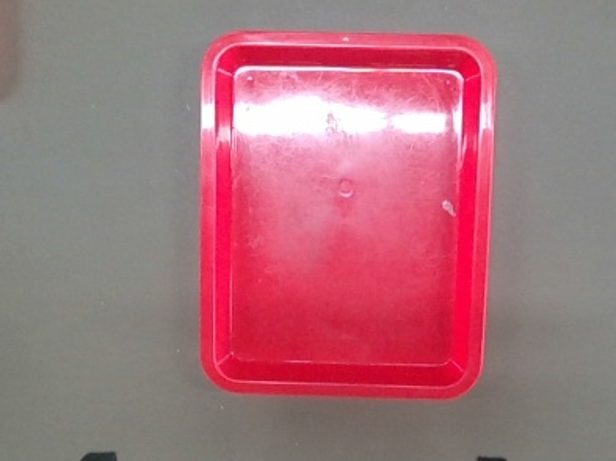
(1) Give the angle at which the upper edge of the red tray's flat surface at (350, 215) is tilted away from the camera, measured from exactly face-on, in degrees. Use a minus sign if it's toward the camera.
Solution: -2
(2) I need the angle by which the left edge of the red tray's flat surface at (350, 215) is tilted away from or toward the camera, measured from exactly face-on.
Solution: 1 degree away.
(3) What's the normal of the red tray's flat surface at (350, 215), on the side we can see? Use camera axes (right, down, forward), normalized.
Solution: [-0.08, 0.06, -0.99]
